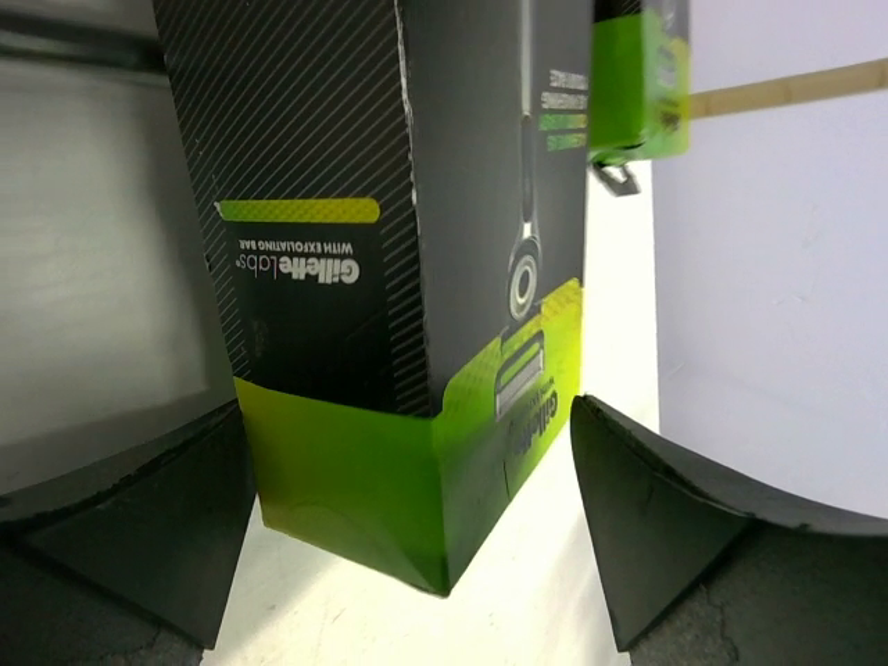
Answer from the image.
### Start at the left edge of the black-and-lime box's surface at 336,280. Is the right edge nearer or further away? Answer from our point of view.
nearer

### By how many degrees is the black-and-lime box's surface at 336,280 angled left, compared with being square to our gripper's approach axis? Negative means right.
29

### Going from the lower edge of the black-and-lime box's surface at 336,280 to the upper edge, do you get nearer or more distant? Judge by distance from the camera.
nearer

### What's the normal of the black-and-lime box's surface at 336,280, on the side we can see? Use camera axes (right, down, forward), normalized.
(-0.44, 0.31, -0.85)

